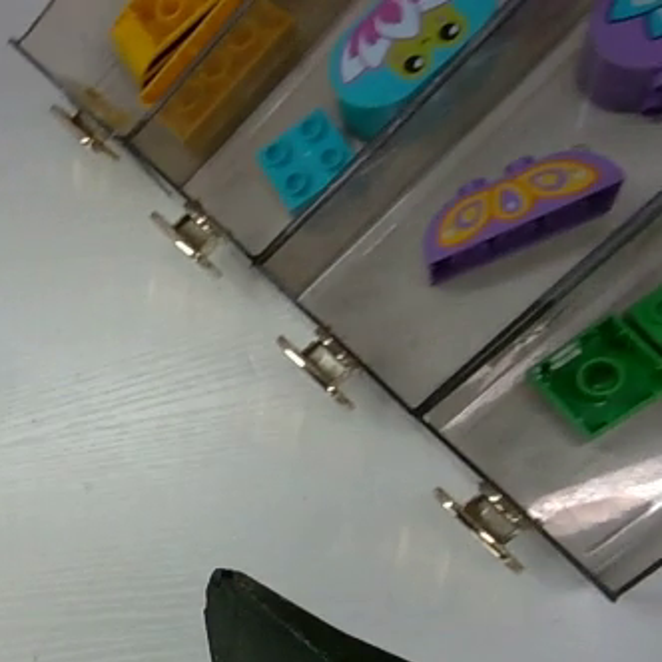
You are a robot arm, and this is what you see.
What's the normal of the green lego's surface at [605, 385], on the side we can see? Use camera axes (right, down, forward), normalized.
[-0.17, -0.20, -0.96]
